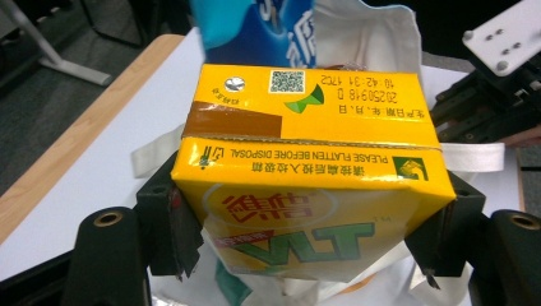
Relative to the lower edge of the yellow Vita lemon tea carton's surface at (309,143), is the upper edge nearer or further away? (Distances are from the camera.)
further away
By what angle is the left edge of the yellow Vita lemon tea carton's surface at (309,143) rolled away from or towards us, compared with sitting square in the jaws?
1° away from us
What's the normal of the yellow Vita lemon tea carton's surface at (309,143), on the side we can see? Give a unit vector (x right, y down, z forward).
(-0.02, -0.47, -0.88)
